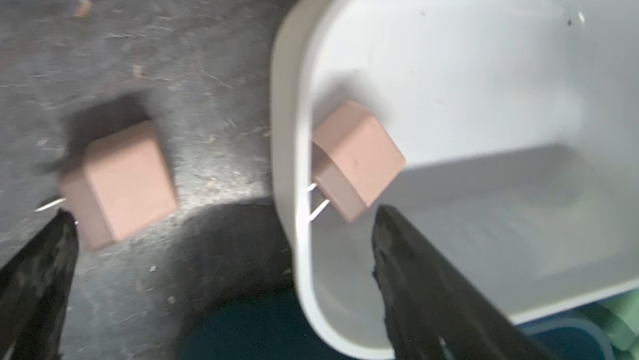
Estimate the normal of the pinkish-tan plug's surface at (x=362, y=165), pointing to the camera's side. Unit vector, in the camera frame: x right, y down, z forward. [0.45, 0.41, -0.79]
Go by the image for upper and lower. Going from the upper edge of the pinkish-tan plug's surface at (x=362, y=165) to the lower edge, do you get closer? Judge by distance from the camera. no
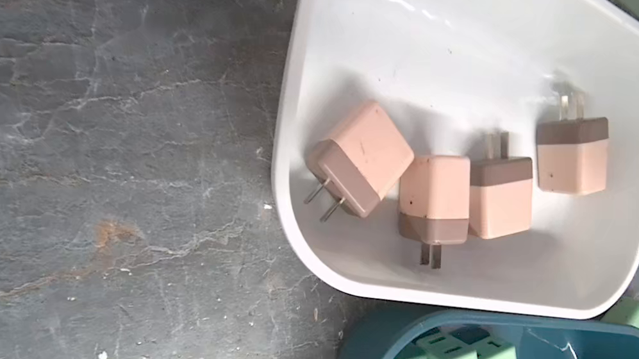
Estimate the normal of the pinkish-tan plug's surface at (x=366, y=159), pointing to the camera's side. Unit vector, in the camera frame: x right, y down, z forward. [0.30, -0.05, -0.95]
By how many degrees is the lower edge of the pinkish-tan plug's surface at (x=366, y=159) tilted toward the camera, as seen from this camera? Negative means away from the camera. 5
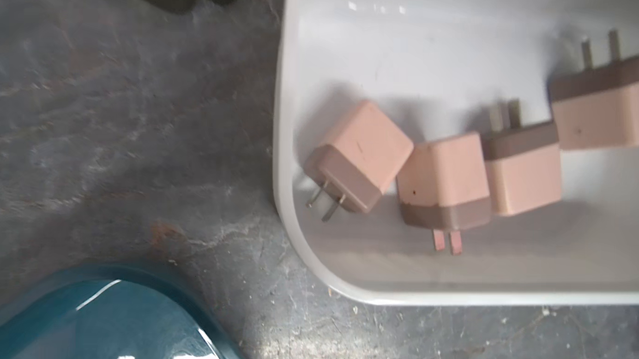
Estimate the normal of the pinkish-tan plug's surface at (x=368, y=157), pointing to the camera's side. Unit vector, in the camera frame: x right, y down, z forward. [0.34, -0.09, -0.94]
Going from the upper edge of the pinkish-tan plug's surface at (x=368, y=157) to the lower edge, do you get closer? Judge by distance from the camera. yes
